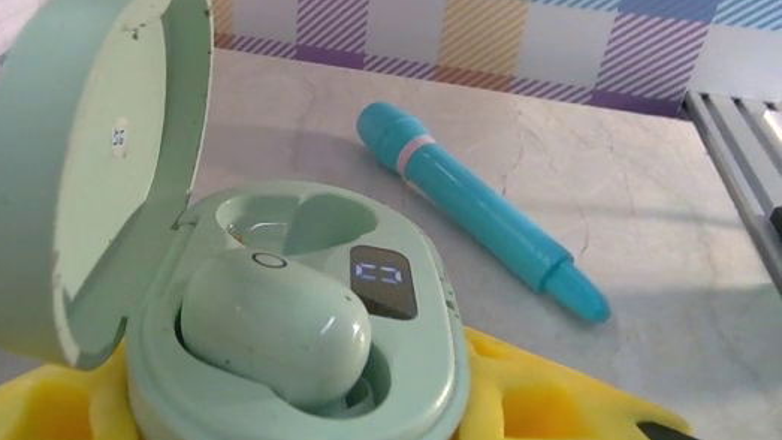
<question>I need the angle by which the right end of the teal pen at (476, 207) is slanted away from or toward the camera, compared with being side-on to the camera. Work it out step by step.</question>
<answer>Ends: right (605, 319); left (364, 109)
Axis, left to right (right, down, forward): x=0.59, y=0.61, z=-0.53
Result: toward by 29 deg</answer>
